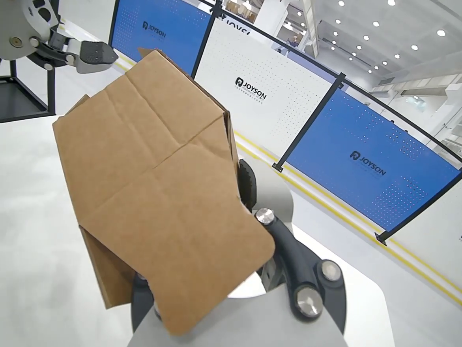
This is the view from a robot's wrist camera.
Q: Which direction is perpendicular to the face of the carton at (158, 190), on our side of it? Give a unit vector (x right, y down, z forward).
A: [-0.16, -0.39, -0.91]
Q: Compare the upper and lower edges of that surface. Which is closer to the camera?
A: Lower
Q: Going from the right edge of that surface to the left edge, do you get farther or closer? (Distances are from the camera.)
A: Farther
